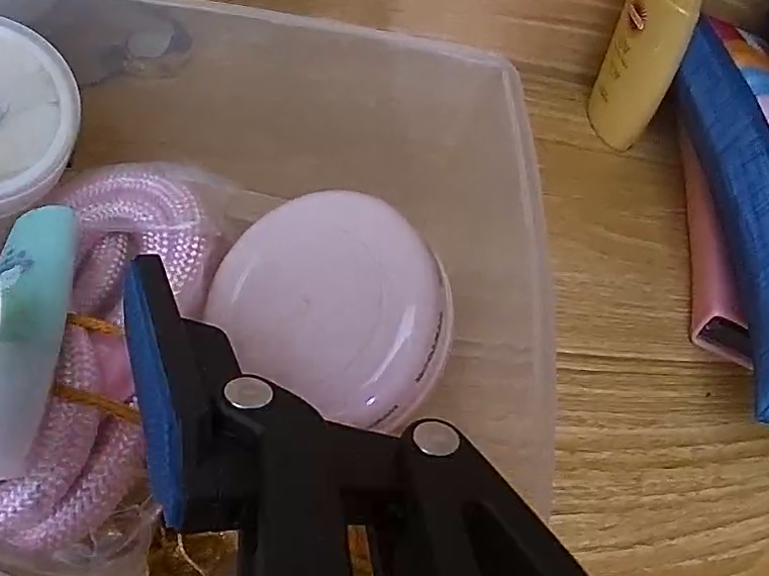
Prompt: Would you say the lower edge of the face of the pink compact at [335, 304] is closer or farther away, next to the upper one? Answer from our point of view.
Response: Closer.

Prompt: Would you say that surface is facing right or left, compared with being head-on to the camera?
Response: Left.

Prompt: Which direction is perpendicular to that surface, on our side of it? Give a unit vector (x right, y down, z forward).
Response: (-0.25, -0.30, -0.92)

